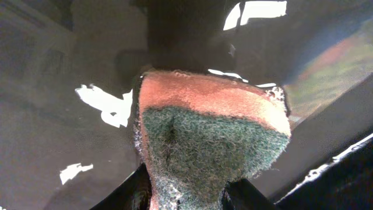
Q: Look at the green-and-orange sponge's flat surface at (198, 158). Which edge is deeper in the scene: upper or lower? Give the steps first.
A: Normal (right, down, forward): x=-0.10, y=0.44, z=-0.89
Result: The lower edge.
